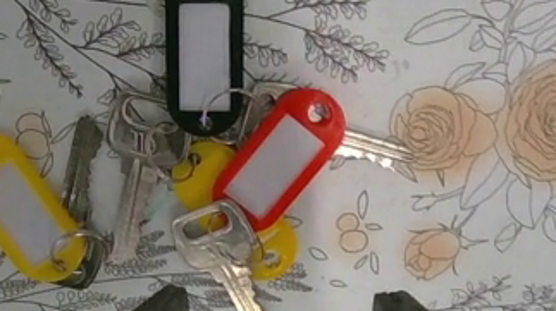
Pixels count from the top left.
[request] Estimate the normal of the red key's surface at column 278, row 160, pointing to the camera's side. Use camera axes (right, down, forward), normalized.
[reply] (0.04, 0.19, -0.98)
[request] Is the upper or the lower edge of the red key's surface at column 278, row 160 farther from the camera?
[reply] The lower edge
